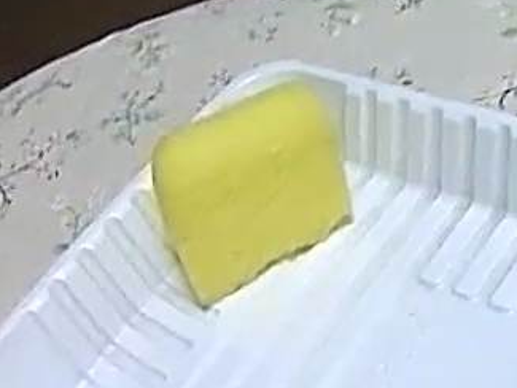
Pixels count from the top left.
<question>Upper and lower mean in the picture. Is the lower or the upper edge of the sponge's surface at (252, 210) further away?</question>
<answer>lower</answer>
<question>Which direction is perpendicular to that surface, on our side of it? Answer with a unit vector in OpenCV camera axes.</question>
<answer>[0.28, 0.50, -0.82]</answer>
